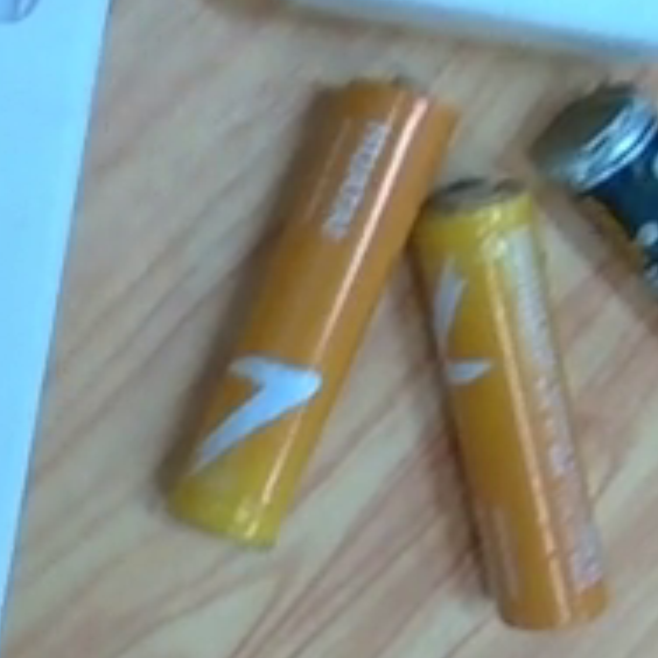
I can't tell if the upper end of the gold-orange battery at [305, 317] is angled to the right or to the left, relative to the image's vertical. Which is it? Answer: Right.
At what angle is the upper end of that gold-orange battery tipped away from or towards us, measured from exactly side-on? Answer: Away by 6°.
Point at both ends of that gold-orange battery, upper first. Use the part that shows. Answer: [400, 81] and [218, 535]
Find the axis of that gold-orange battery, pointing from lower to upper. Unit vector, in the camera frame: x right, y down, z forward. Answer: x=0.34, y=-0.93, z=0.10
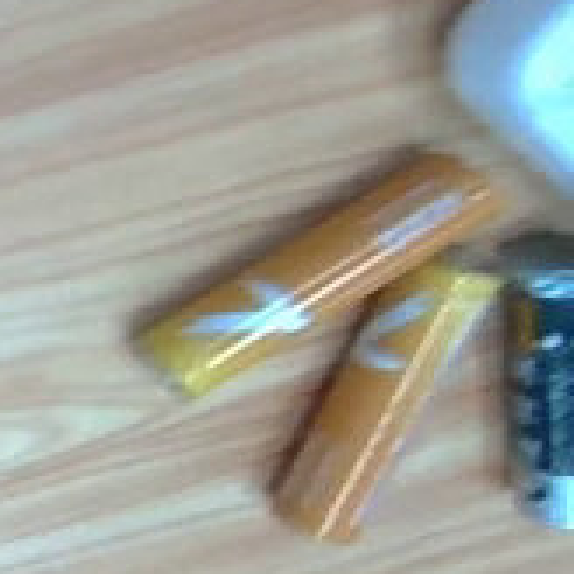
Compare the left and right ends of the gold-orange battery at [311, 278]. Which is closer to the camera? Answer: Left.
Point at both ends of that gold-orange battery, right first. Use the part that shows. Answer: [484, 178] and [155, 368]
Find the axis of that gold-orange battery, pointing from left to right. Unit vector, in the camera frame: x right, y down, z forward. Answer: x=0.79, y=-0.58, z=0.20
